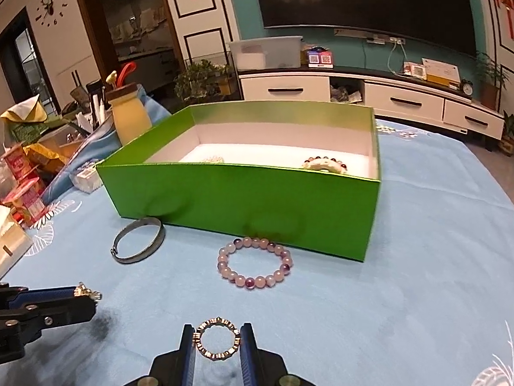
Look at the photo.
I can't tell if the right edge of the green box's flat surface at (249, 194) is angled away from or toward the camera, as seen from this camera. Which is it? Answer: toward
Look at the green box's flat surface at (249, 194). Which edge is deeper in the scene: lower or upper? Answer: lower
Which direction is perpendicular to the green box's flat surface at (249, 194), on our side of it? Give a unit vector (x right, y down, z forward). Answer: [-0.34, 0.54, -0.77]
